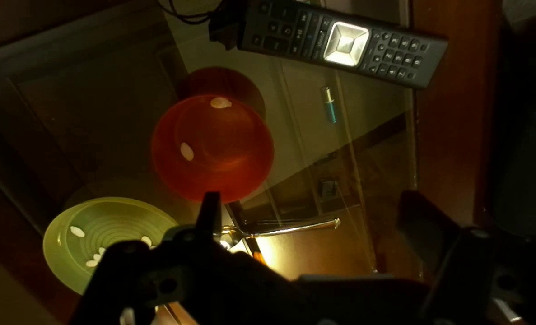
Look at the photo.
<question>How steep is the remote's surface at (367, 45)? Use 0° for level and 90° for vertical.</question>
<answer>1°.</answer>
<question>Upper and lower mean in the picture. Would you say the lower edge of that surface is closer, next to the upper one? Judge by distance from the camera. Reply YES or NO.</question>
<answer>NO</answer>
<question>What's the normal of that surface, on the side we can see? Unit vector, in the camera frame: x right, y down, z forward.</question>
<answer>(0.06, 0.53, -0.84)</answer>
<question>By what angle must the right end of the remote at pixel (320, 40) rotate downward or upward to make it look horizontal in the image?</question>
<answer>Turn it up by 11°.</answer>
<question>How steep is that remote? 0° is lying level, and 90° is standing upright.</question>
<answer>1°.</answer>
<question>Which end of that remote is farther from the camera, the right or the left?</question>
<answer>Right.</answer>
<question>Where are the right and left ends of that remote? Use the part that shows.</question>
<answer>(440, 64) and (210, 18)</answer>
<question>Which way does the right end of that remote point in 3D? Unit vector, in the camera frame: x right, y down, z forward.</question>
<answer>(0.98, 0.16, 0.13)</answer>
